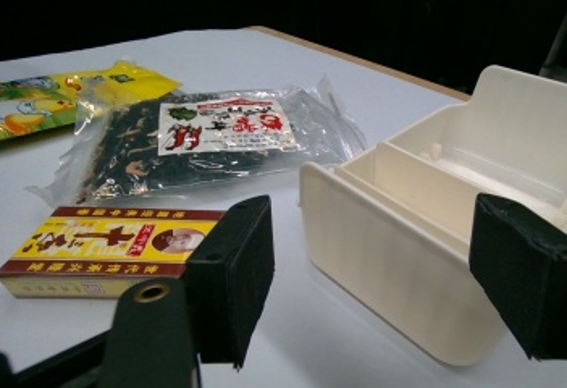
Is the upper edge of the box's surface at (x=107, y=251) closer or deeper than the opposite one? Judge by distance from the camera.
Deeper
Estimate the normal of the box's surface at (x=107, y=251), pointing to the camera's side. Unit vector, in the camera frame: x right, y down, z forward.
(-0.06, -0.78, -0.63)
